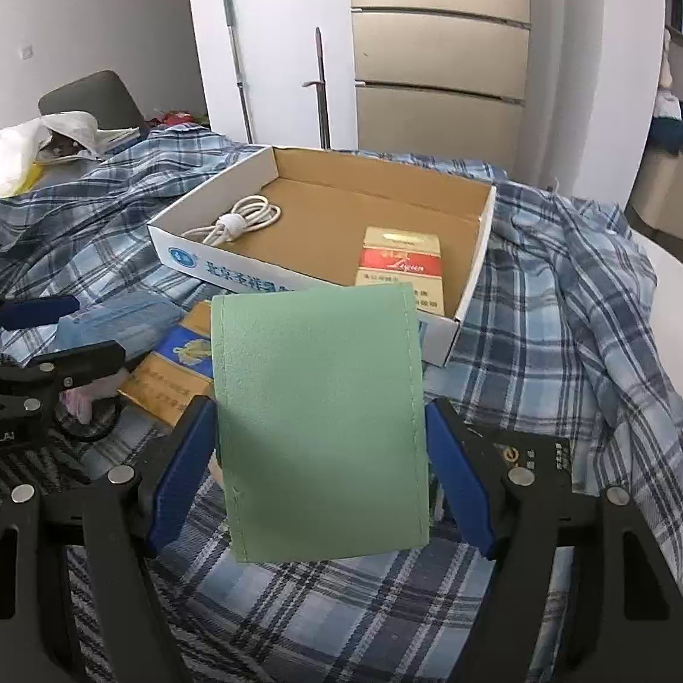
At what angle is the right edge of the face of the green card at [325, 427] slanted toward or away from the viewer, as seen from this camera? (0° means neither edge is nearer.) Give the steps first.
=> Normal (right, down, forward): [0.08, -0.13, -0.99]
Result: 2° away from the viewer
